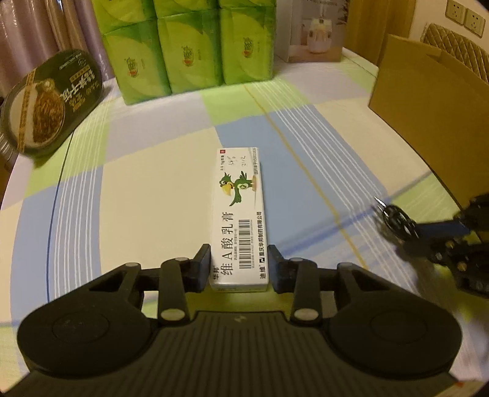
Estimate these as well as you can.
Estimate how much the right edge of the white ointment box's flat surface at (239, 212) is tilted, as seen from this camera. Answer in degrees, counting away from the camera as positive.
1

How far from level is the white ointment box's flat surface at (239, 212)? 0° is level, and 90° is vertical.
3°

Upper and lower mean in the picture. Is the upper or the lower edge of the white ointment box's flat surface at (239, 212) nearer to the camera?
The lower edge

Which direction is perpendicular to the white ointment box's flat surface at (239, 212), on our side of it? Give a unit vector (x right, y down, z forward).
[0.03, -0.52, -0.86]

